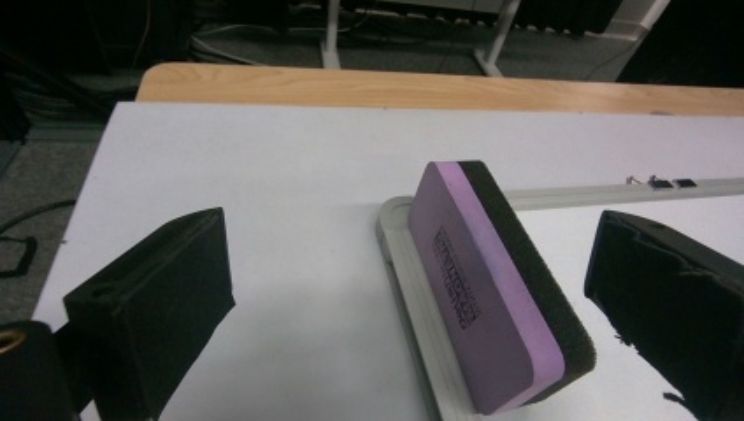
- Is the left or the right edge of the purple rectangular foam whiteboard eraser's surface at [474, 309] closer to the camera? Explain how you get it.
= Normal (right, down, forward): x=-0.95, y=0.03, z=-0.32
Result: The right edge
